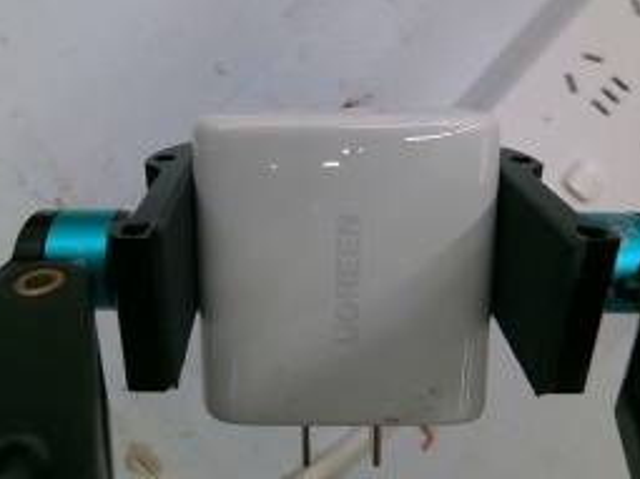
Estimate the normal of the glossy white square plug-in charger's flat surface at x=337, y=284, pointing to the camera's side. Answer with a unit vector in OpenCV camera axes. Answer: x=0.02, y=0.27, z=-0.96
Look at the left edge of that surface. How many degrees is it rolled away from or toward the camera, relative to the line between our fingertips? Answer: 2 degrees away from the camera
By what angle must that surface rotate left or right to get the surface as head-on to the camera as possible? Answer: turn it 3 degrees left
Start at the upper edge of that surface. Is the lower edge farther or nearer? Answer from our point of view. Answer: farther
